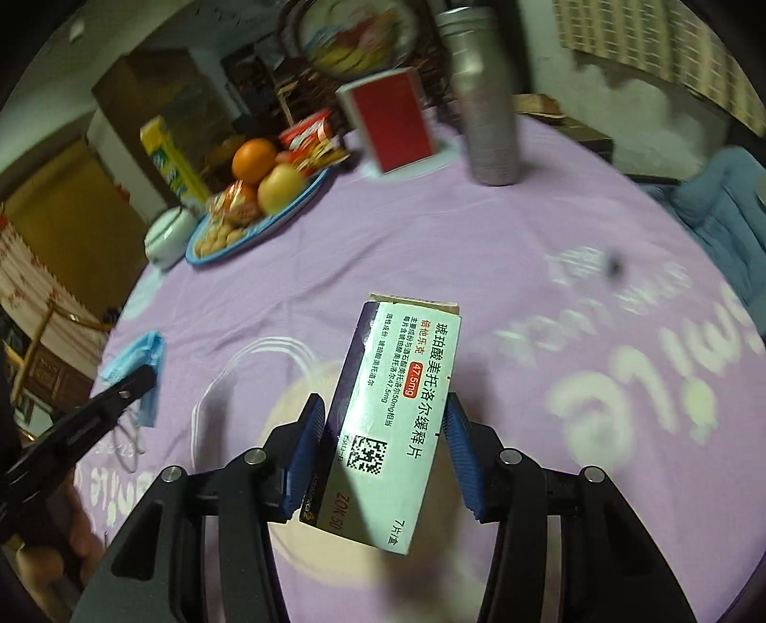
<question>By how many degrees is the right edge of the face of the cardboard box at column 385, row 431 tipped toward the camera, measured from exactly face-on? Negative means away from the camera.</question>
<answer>6</answer>
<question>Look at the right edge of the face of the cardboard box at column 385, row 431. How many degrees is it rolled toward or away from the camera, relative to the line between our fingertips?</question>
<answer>6° toward</answer>
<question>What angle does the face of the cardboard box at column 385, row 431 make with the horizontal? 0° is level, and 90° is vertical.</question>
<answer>14°</answer>
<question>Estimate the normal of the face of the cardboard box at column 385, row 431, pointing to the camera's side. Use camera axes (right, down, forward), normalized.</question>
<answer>x=-0.11, y=-0.50, z=-0.86</answer>
